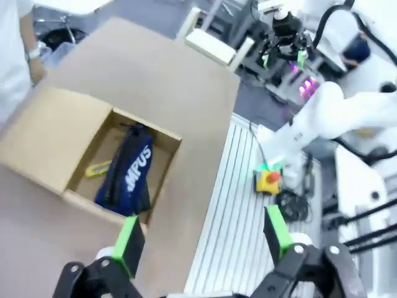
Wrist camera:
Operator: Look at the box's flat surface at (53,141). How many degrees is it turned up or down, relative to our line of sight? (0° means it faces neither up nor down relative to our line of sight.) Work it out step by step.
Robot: Normal (right, down, forward): x=0.31, y=-0.50, z=-0.81
Result: up by 33 deg
